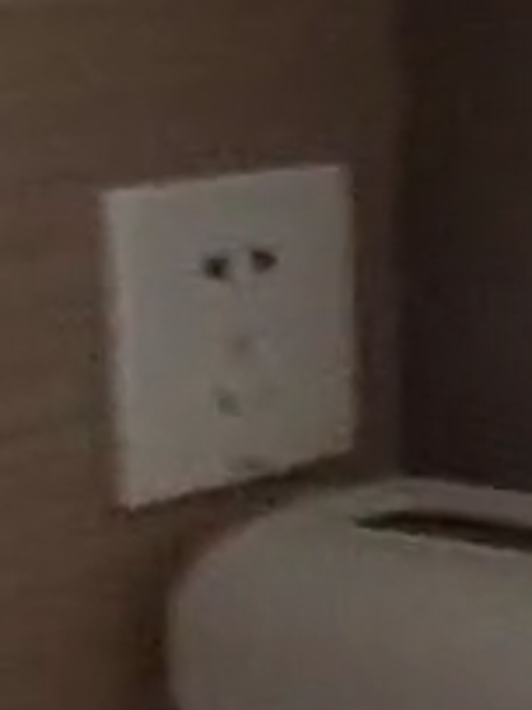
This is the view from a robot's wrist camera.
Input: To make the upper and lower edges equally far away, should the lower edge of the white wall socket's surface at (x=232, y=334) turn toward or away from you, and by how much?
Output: Turn it 3 degrees toward me.
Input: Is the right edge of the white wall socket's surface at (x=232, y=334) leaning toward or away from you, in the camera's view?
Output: Away from me.
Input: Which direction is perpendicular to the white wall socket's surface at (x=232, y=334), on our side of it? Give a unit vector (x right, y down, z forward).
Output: x=0.69, y=0.05, z=-0.72
